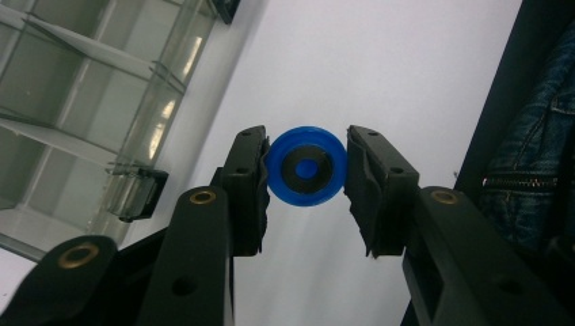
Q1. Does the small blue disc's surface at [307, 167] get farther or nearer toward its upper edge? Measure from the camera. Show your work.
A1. Normal (right, down, forward): [0.05, 0.17, -0.98]
Result: Nearer

